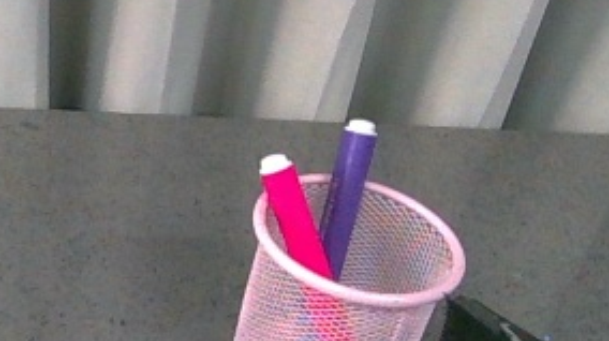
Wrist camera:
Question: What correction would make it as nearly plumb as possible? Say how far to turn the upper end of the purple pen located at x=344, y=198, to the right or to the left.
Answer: turn it right by 3°

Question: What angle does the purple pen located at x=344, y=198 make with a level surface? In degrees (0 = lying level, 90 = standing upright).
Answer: 87°

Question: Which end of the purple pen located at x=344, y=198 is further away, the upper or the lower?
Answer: lower

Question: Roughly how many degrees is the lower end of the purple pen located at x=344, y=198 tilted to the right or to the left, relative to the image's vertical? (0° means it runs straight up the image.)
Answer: left by 12°

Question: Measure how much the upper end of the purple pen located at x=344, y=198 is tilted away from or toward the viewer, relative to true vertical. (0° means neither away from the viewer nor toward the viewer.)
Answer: away by 1°

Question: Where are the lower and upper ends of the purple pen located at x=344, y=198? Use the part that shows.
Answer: x=327, y=276 and x=362, y=119

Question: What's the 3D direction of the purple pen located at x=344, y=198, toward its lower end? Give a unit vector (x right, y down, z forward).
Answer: (-0.16, 0.87, 0.47)

